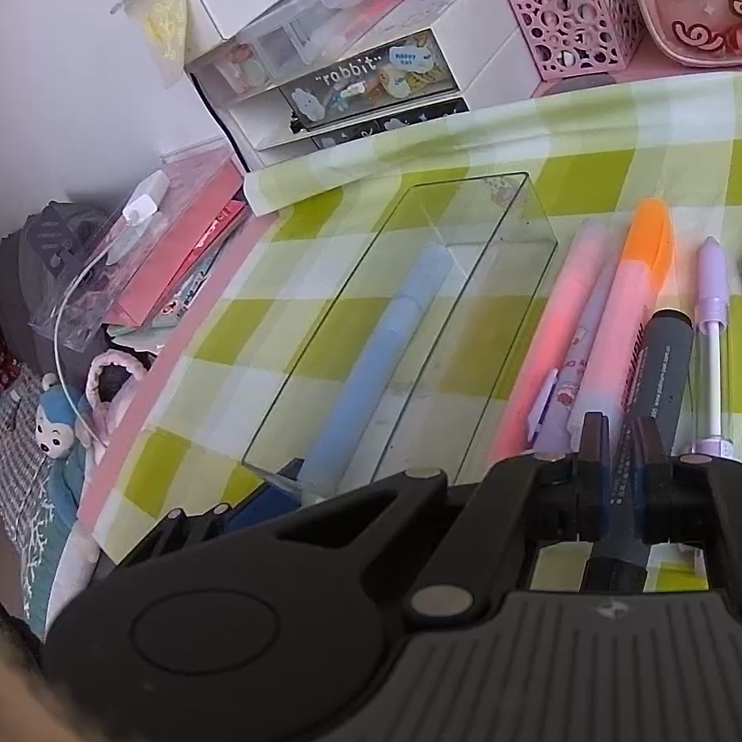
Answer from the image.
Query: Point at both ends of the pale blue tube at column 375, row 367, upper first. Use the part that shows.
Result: column 443, row 245 and column 313, row 491
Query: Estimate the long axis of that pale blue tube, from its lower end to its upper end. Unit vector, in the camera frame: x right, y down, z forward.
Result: [0.44, -0.80, 0.40]
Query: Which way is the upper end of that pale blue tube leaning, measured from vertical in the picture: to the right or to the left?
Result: To the right
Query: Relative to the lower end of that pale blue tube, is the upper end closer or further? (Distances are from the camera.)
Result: Further
